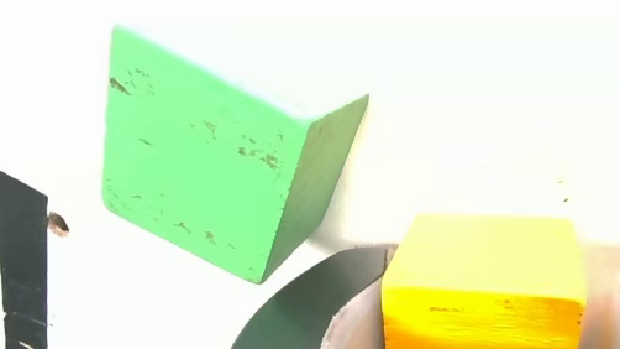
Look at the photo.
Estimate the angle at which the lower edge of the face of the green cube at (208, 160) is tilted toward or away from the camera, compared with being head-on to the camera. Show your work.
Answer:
Normal (right, down, forward): (-0.36, 0.28, -0.89)
Result: 18 degrees away from the camera
